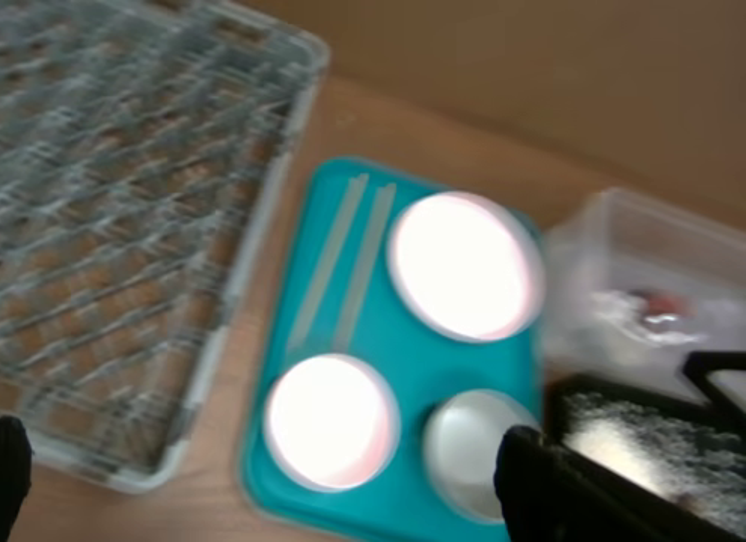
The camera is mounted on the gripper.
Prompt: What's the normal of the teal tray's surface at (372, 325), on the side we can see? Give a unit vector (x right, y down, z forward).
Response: x=0.39, y=-0.36, z=-0.85

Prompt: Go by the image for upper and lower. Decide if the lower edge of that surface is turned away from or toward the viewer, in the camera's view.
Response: Toward the viewer.

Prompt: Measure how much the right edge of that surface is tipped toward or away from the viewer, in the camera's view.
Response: 24 deg away from the viewer.

